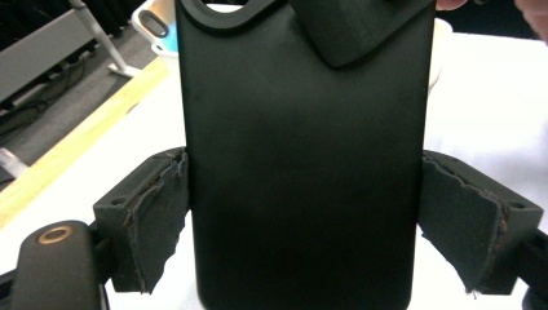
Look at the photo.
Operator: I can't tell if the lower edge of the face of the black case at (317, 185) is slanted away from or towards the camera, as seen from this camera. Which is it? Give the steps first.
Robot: Normal (right, down, forward): (-0.04, 0.10, -0.99)
Result: away from the camera
